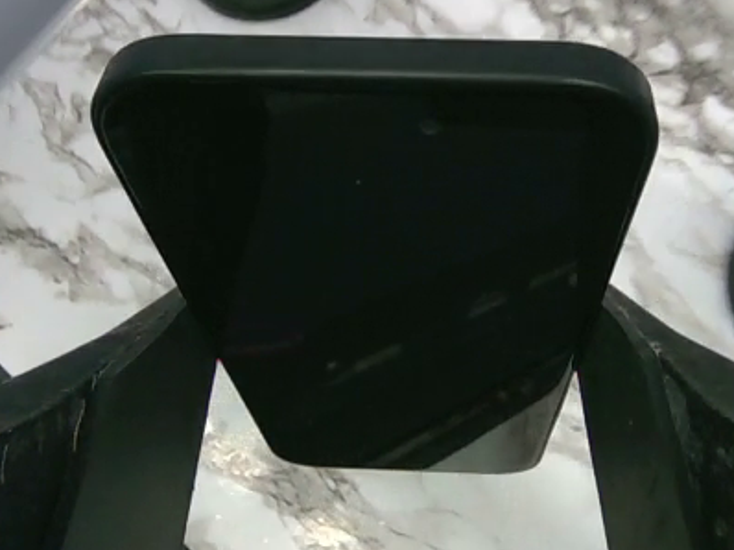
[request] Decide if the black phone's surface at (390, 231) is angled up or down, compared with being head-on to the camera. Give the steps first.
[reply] Normal (right, down, forward): (-0.08, 0.82, -0.57)
Result: Down.
